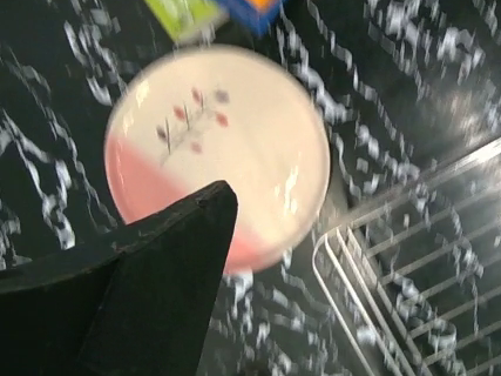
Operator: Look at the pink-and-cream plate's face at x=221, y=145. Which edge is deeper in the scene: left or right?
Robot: left
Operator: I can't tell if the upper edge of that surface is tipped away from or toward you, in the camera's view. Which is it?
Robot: toward
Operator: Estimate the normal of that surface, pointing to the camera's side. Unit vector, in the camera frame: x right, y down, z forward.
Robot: [-0.27, 0.22, -0.94]
